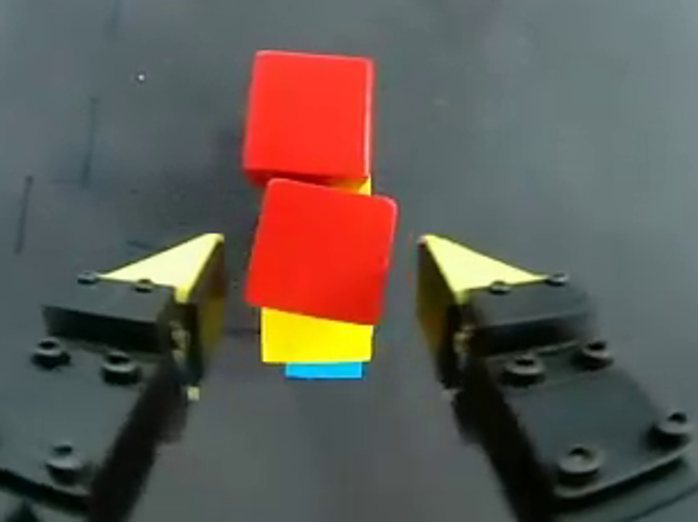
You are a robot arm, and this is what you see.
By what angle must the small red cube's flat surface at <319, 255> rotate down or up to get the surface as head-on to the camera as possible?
turn it 1 degree up
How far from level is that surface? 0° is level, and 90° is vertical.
4 degrees
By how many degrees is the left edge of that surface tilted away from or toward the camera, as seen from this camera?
3 degrees toward
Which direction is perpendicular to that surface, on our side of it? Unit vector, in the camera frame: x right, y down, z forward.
(0.11, 0.02, -0.99)
